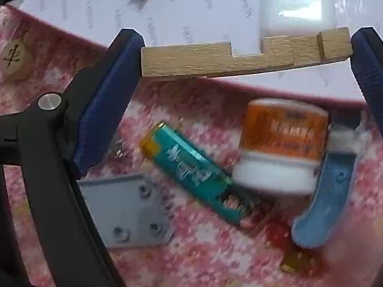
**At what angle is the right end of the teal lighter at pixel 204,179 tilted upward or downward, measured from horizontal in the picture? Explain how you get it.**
Ends: right 262,223; left 149,130
Result: downward by 39°

